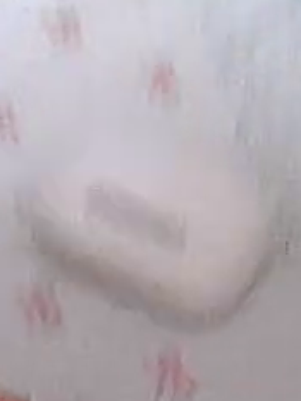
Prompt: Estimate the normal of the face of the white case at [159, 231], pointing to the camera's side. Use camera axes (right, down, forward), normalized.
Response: [0.05, -0.60, -0.79]

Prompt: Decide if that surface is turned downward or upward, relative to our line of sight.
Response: Up

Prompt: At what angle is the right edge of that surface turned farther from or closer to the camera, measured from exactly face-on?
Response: 4° farther

